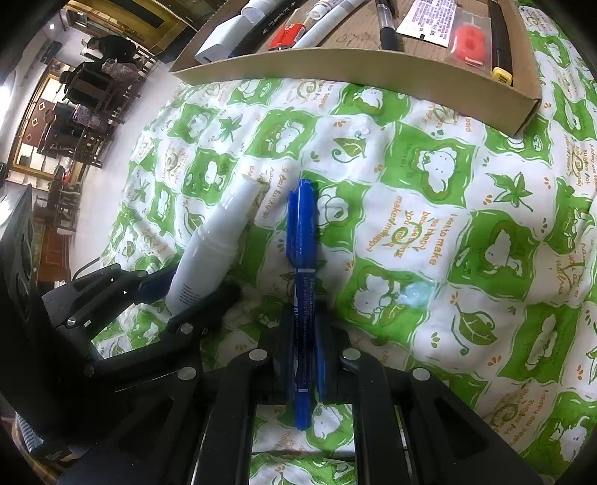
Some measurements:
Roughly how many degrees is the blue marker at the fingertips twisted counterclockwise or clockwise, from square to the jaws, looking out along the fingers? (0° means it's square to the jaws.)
1° counterclockwise
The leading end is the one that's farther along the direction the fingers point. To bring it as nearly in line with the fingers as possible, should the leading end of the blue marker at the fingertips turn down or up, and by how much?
turn it 67° down
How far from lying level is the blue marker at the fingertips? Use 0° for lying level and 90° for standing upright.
3°
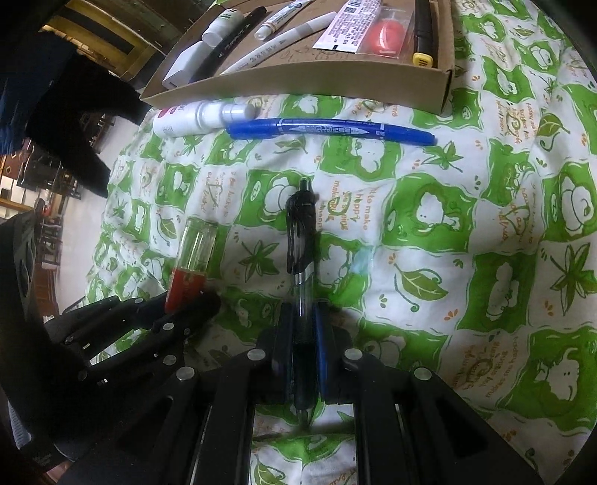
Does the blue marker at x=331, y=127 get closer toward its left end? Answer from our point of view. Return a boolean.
false
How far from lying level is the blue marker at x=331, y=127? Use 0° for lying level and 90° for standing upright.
3°
